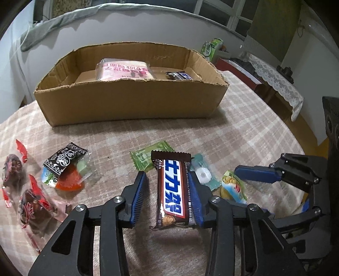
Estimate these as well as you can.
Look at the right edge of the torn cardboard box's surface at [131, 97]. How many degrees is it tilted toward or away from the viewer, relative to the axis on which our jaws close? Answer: 10 deg away from the viewer
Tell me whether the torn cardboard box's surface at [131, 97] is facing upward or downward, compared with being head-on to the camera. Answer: downward
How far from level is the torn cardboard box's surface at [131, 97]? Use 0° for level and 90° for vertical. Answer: 83 deg
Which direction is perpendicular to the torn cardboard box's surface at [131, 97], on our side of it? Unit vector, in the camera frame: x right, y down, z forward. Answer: (0.19, 0.86, -0.47)
